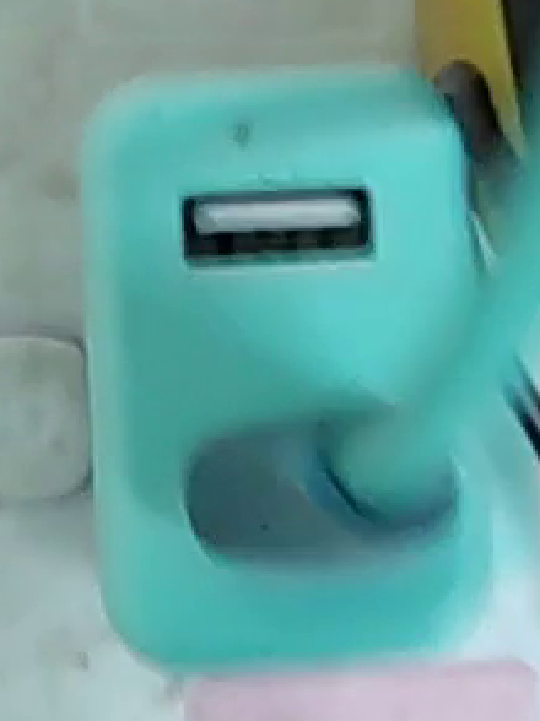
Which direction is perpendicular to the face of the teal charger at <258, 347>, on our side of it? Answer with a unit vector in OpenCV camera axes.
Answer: (-0.11, 0.09, -0.99)
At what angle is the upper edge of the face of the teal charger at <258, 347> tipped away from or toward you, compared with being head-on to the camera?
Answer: Toward by 5°.
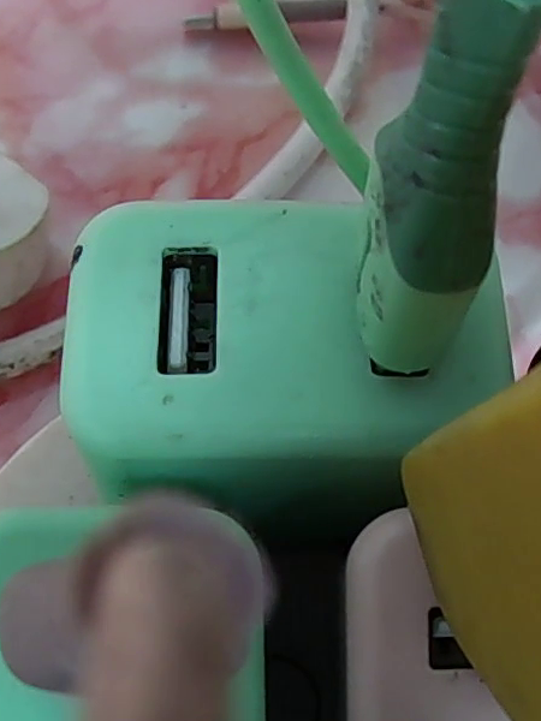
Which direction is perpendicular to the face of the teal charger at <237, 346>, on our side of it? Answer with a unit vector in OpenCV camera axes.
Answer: (0.01, -0.38, -0.92)
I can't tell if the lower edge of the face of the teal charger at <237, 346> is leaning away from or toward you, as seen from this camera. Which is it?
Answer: Toward.
